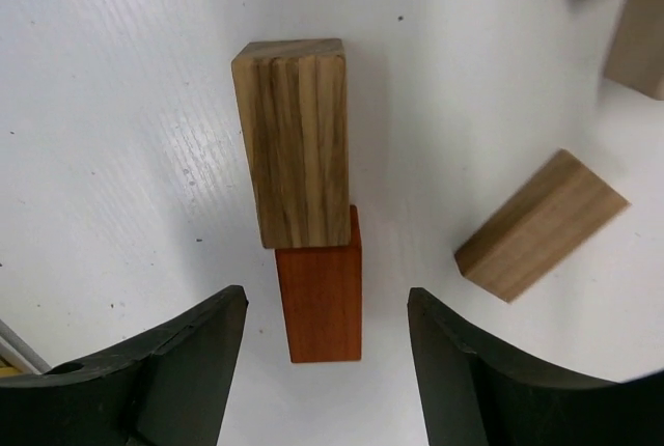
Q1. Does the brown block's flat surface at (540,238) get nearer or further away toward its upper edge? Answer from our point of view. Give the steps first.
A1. Normal (right, down, forward): x=-0.02, y=0.54, z=-0.84
Result: Nearer

